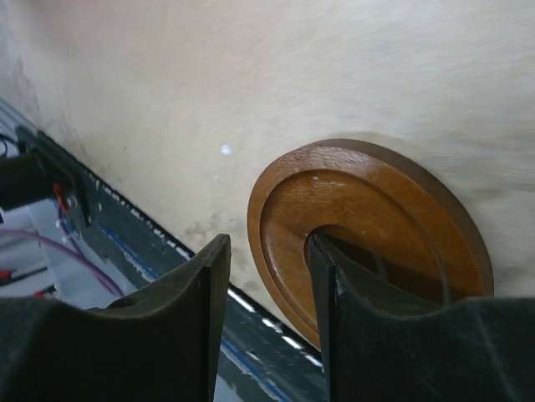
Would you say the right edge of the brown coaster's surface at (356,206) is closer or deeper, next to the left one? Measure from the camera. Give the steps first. Normal (right, down, forward): x=-0.69, y=0.32, z=-0.65
Result: closer
